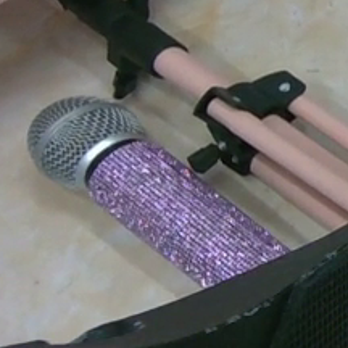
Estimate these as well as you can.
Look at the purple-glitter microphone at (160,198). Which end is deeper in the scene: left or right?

Left.

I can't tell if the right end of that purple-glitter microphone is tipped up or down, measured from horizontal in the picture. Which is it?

Down.

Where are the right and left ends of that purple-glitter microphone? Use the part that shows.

(262,277) and (44,110)

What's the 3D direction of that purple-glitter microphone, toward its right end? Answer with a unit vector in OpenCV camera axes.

(0.59, 0.53, -0.61)

